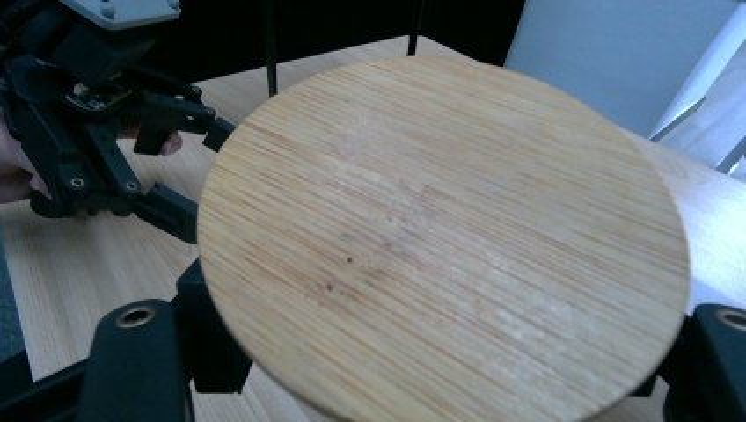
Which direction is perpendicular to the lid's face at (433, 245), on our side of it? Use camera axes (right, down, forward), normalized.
[0.01, -0.60, -0.80]
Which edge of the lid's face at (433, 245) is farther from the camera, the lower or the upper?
The upper edge.
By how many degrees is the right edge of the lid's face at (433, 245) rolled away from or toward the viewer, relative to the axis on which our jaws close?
0 degrees.
